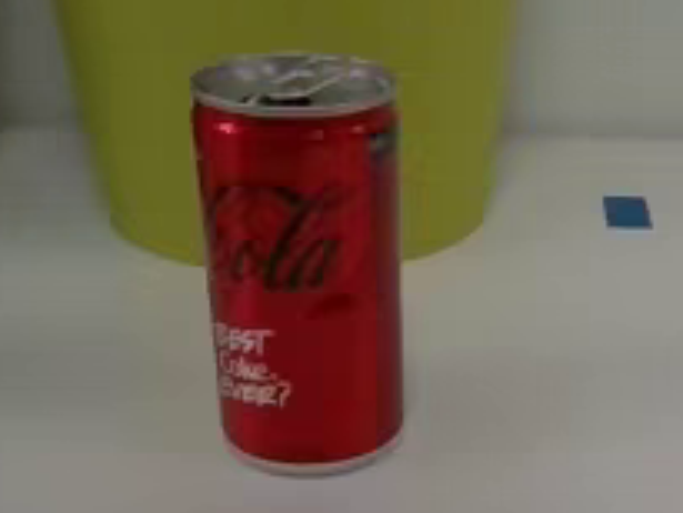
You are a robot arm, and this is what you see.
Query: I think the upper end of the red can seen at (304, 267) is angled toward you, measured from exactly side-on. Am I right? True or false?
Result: True.
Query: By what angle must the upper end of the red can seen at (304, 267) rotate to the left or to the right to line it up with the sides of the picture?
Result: Turn it 6 deg to the right.
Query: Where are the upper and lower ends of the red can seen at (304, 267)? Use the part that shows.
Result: (284, 57) and (324, 469)
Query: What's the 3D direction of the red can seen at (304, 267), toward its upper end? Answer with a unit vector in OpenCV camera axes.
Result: x=-0.06, y=-0.92, z=-0.39
